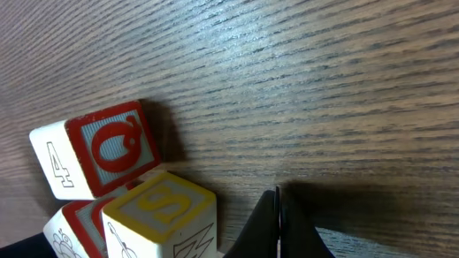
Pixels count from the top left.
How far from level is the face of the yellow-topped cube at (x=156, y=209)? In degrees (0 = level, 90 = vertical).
89°
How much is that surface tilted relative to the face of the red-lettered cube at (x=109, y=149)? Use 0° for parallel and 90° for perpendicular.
62°
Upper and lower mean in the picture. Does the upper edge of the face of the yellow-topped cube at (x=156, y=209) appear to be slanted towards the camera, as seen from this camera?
no
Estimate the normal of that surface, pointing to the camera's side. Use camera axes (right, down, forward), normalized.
x=0.07, y=-0.87, z=-0.48
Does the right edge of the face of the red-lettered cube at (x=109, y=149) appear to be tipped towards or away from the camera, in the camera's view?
away from the camera
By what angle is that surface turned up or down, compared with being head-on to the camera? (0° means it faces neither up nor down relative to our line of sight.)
3° up
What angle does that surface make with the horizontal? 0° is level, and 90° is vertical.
89°
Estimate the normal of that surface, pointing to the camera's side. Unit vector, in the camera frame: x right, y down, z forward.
x=0.74, y=-0.11, z=-0.67
